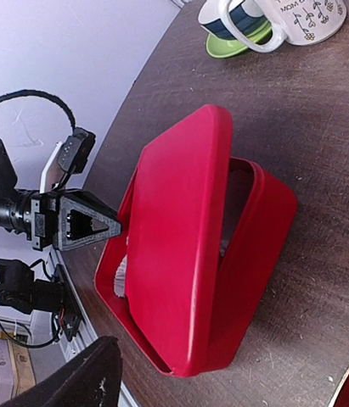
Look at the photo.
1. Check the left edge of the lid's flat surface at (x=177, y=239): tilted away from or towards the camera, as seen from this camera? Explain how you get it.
Normal (right, down, forward): [-0.92, -0.13, -0.37]
Result: away
